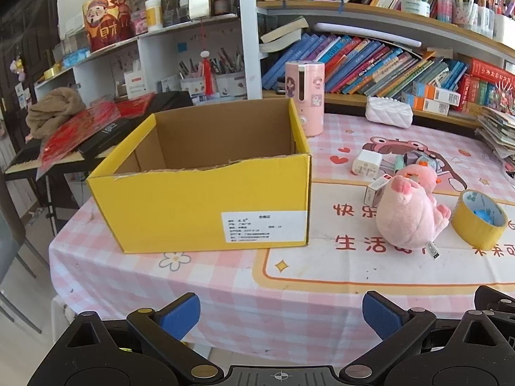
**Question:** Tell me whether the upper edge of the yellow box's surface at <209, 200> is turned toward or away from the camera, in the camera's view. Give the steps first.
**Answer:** Normal (right, down, forward): [-0.03, 0.57, -0.82]
Result: toward

